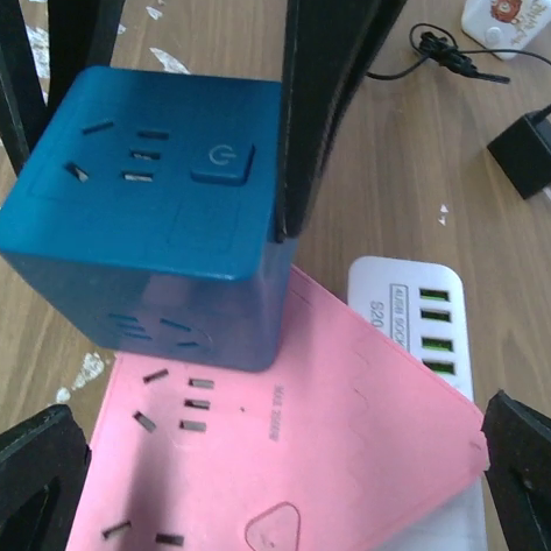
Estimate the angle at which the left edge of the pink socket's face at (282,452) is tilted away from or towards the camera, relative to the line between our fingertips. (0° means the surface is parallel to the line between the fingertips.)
0 degrees

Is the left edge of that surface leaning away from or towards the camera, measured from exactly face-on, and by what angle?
1 degree away

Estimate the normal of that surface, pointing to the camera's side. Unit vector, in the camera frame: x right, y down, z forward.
[-0.03, -0.46, -0.89]

